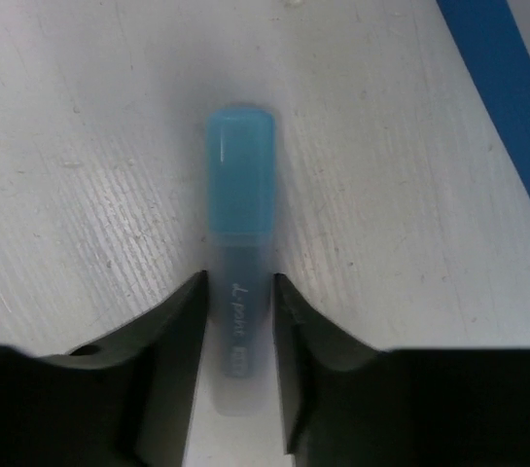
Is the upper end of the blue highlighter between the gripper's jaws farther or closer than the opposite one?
closer
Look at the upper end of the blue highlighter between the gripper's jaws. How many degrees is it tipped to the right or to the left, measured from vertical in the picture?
0°
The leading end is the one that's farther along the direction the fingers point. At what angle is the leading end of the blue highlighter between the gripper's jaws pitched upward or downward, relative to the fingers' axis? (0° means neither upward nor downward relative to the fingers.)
53° up
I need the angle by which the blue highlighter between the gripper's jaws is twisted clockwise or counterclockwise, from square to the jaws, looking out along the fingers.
0°
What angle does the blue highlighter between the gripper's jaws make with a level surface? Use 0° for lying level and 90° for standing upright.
1°
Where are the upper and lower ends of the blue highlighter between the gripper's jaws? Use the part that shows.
(238, 107) and (240, 414)
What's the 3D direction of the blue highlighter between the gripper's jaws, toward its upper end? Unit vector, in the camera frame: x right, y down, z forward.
[0.01, -0.97, -0.23]
